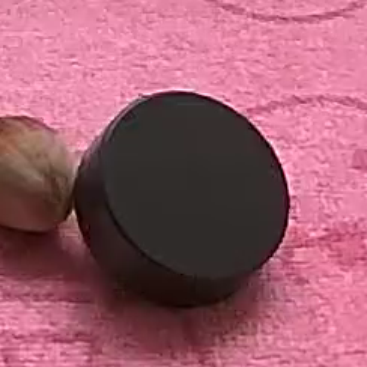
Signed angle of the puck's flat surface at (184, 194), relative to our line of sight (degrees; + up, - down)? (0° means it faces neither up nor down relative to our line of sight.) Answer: 25
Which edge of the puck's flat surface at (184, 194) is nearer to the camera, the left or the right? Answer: Left.
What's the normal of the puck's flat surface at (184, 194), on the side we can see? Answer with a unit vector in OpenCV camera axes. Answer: (0.38, -0.41, -0.83)
